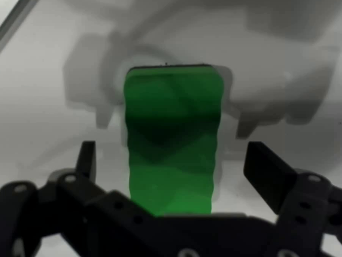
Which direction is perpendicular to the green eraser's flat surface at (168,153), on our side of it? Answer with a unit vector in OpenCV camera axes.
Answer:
(0.09, 0.47, -0.88)
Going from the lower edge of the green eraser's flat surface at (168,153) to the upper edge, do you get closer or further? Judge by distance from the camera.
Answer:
Closer.
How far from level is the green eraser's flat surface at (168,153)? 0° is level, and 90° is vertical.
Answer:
1 degree.
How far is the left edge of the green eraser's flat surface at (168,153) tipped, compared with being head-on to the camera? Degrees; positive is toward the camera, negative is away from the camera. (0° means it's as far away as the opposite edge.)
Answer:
5
